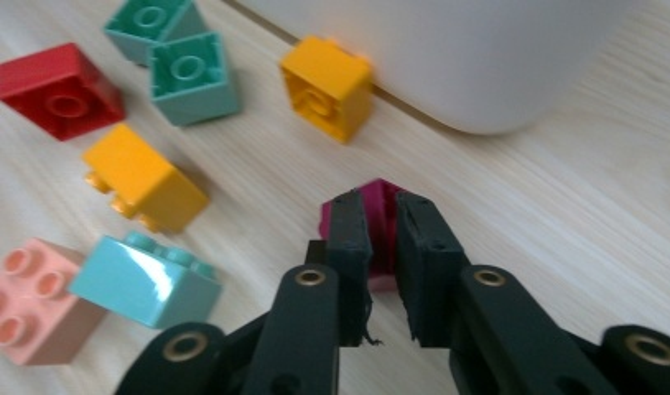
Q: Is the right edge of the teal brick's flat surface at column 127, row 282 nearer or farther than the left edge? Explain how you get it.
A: Normal (right, down, forward): x=-0.08, y=-0.39, z=-0.92
Result: nearer
